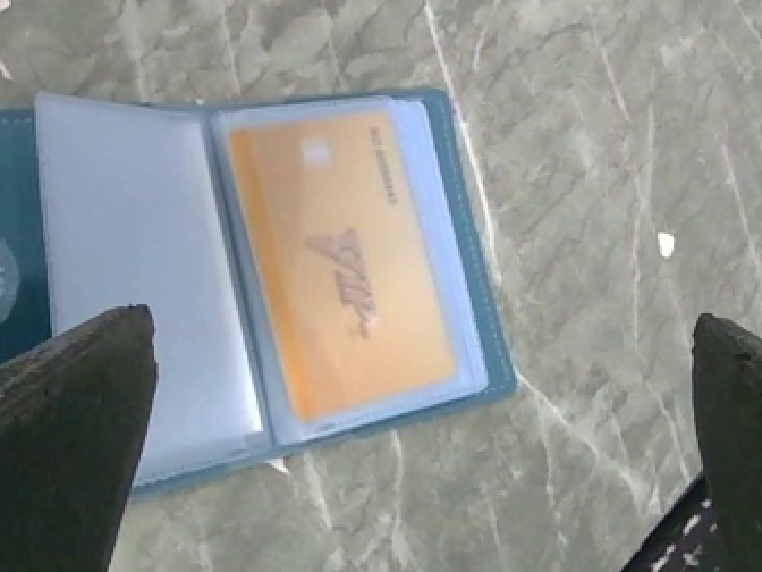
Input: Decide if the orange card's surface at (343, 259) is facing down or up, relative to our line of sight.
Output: up
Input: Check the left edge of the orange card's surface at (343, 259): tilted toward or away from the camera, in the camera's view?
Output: toward
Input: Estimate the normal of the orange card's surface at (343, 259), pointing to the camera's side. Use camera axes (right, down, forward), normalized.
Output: (0.43, -0.16, -0.89)
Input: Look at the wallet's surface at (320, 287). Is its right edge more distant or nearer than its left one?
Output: more distant
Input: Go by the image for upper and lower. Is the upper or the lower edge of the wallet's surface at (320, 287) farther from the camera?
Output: upper
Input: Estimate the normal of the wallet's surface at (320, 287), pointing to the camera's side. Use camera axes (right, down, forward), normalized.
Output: (0.44, -0.16, -0.88)
